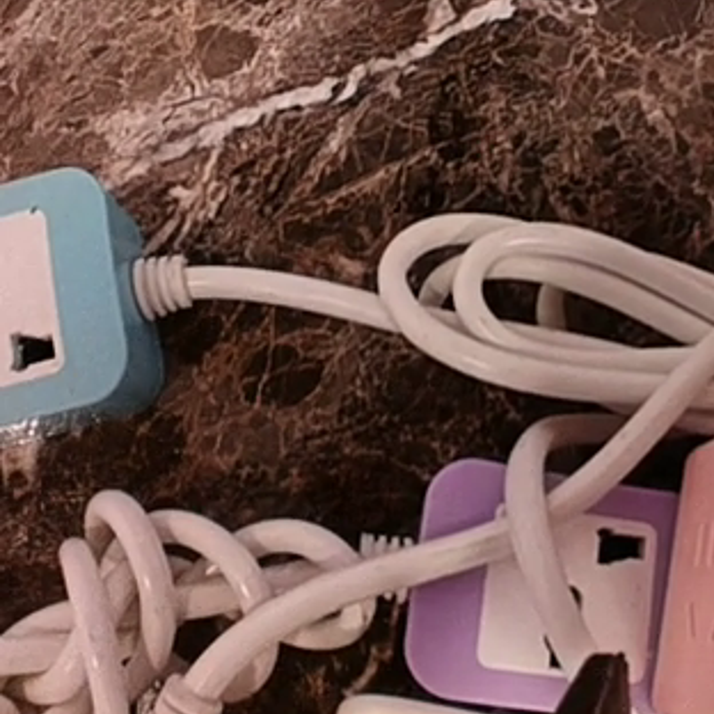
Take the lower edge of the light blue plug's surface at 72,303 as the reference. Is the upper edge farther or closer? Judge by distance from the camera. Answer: farther
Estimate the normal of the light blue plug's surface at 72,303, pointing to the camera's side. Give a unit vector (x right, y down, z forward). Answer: [0.00, -0.12, -0.99]
